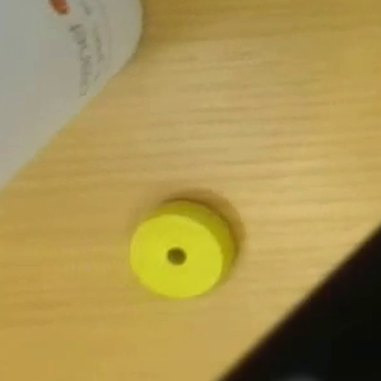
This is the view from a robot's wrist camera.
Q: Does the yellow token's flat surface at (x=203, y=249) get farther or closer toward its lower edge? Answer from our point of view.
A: Farther
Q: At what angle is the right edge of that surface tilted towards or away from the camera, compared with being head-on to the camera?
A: 29 degrees towards
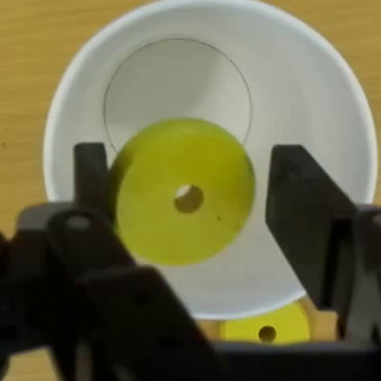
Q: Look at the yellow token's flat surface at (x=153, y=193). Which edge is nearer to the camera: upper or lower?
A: Upper
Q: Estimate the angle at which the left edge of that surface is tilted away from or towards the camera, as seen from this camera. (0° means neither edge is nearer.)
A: 0 degrees
